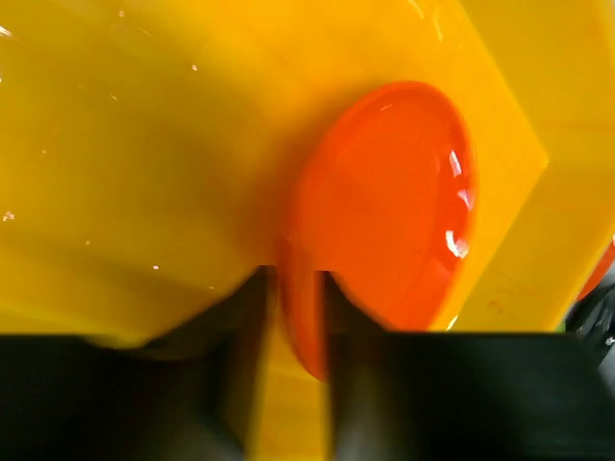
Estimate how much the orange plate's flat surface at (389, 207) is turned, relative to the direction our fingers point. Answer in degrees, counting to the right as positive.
32
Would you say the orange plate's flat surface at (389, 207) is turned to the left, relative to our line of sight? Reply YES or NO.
NO
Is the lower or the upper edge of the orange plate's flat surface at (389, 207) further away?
lower
